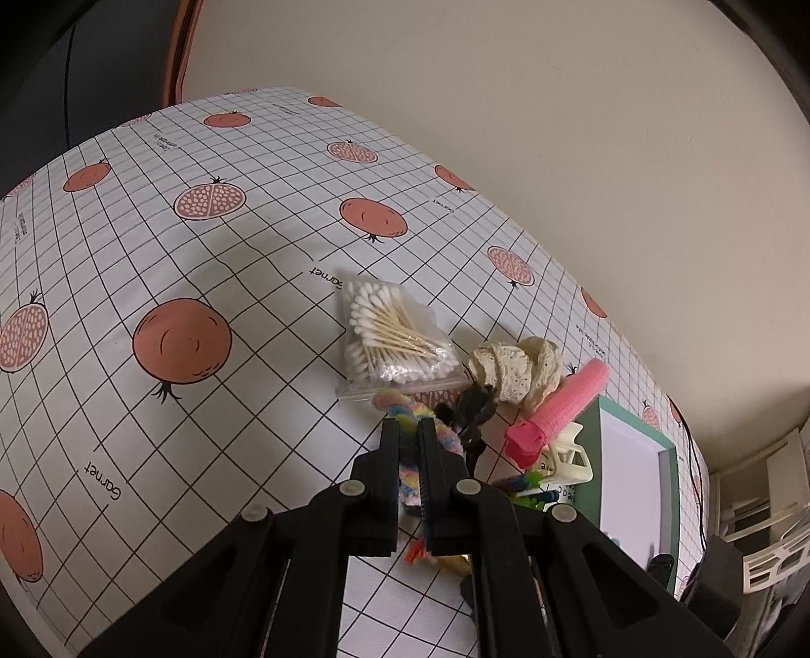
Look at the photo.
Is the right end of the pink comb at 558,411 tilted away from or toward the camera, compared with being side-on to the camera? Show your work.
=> Ends: right 604,363; left 508,456
Axis, left to right (right, down, forward): [0.82, -0.51, 0.24]
Result: away from the camera
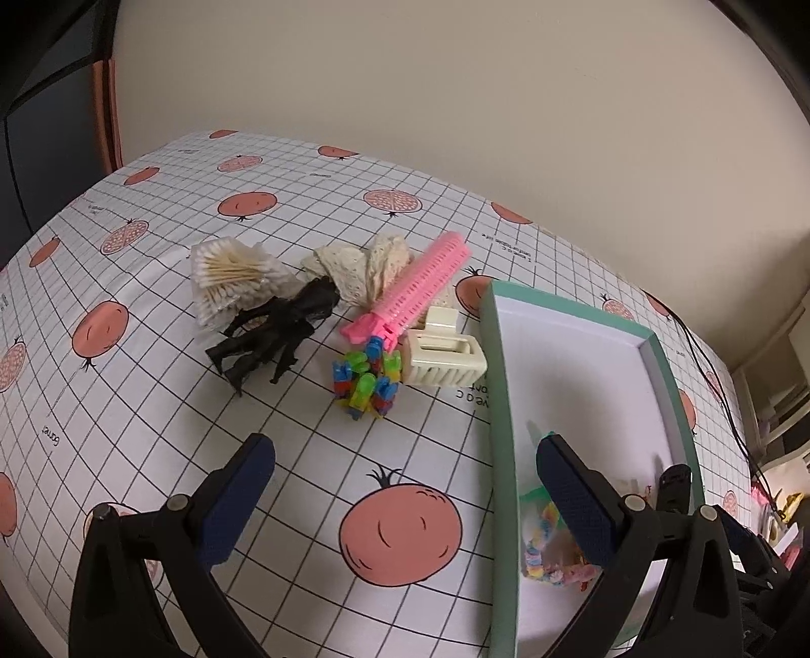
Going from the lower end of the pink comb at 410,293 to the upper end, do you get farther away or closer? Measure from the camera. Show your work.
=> Ends: upper 462,236; lower 360,351
Axis, lower to upper (right, down, forward): [0.64, -0.75, 0.20]
Result: farther away
